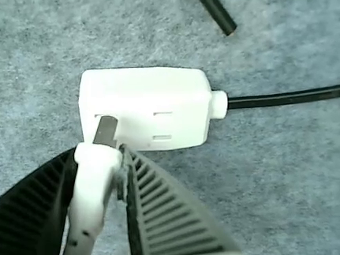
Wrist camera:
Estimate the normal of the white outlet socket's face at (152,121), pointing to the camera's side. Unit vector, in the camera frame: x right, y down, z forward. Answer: [0.10, 0.65, -0.75]
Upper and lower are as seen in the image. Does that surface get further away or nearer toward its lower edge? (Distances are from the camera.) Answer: Further away.
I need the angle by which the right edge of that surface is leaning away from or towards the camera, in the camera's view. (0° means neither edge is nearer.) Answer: 5° away from the camera.
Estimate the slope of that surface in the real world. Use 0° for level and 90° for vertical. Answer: 2°.
